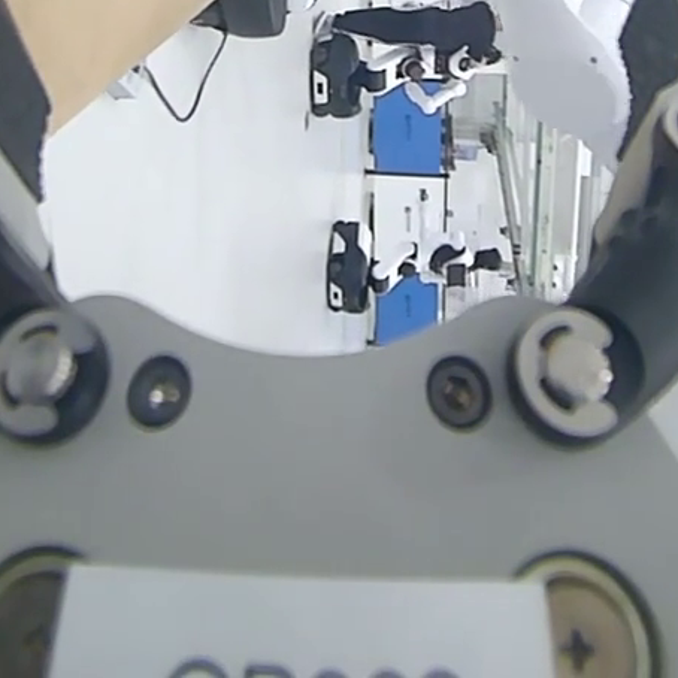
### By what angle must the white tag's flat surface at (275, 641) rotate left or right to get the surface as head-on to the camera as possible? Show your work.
Normal (right, down, forward): [-0.01, -0.39, -0.92]
Result: turn it right by 4°

